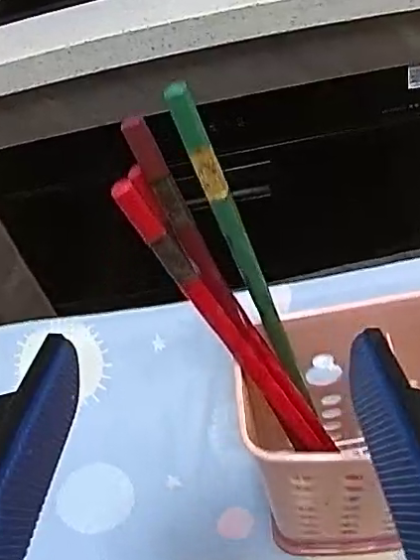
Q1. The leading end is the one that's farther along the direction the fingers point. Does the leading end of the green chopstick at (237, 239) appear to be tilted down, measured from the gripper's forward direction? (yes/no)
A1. Yes.

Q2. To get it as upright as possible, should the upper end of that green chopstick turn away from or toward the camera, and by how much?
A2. Turn it toward the camera by 15°.

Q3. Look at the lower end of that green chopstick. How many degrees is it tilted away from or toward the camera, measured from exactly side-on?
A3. Away from the camera by 40°.

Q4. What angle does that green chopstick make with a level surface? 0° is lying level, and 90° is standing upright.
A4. 73°.

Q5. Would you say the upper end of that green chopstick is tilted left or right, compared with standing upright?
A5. Left.

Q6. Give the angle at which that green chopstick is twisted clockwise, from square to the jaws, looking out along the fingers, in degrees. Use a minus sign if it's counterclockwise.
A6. -21

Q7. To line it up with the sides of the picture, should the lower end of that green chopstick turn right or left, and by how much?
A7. Turn it left by 23°.

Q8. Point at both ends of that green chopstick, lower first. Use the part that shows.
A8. (302, 396) and (171, 83)

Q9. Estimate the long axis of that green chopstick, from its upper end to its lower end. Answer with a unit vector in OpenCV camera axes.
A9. x=0.33, y=0.70, z=0.63

